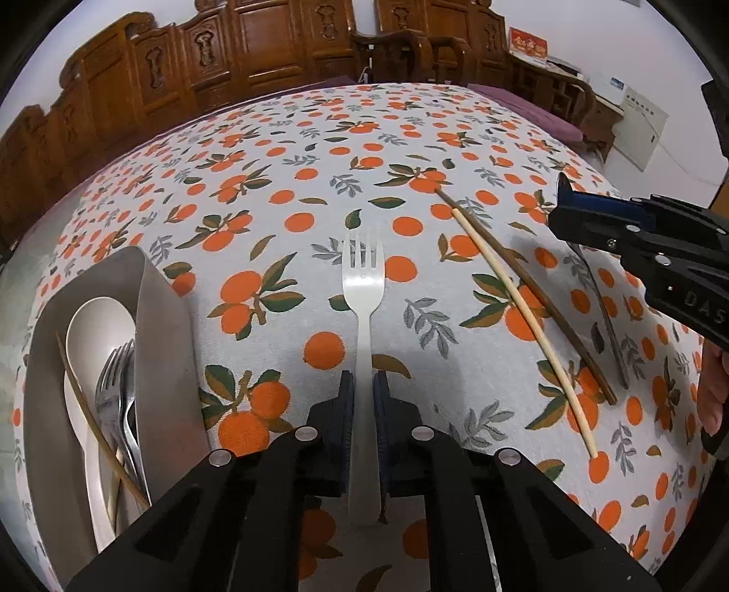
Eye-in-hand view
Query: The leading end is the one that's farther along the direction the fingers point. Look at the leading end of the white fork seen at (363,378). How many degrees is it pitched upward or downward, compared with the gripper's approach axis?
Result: 42° upward
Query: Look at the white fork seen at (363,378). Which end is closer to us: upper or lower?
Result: the lower end
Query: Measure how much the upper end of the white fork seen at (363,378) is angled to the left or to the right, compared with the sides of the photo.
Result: 0°
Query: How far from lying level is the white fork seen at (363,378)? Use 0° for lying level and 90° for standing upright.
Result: 1°
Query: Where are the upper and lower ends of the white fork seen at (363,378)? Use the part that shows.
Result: (363,230) and (363,524)
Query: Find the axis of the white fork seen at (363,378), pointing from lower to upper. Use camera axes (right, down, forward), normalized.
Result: x=0.00, y=-0.82, z=0.57
